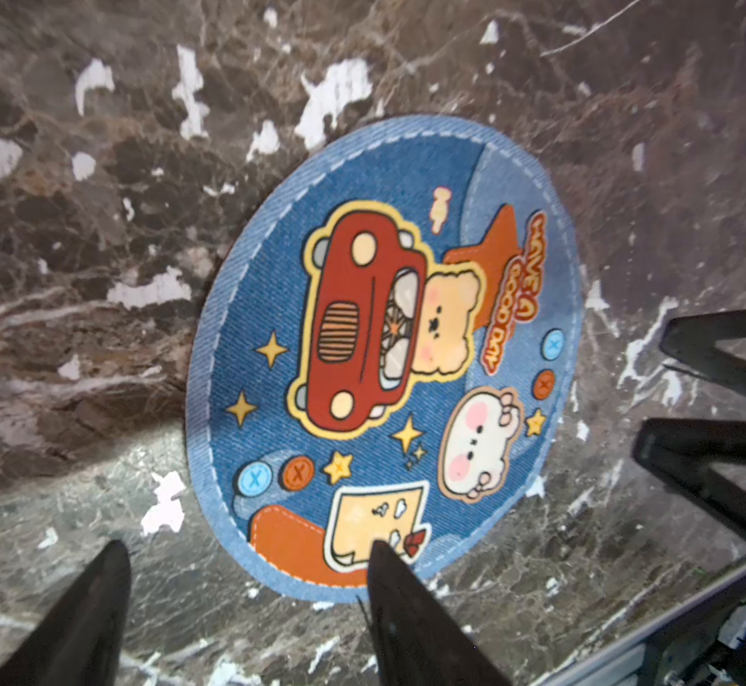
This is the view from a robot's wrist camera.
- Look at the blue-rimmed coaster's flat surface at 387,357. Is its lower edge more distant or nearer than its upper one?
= more distant
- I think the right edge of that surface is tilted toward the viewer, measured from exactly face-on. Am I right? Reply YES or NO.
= NO
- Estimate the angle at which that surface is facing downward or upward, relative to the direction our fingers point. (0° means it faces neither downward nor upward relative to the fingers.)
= up by 12°
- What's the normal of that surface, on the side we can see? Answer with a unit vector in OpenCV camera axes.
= [0.58, 0.24, -0.78]
